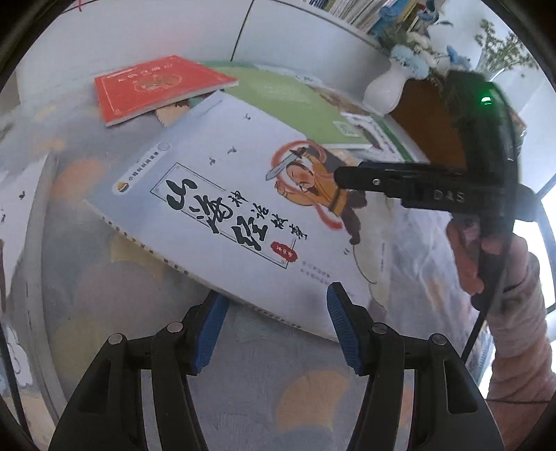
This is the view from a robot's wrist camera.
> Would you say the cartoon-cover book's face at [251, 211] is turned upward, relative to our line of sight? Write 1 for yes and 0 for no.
1
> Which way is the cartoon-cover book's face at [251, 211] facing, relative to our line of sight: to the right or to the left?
Right.
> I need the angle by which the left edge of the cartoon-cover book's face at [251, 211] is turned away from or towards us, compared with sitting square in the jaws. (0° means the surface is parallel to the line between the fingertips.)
23 deg towards.
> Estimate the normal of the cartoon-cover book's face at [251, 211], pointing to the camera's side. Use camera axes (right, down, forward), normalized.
x=0.42, y=-0.43, z=-0.80
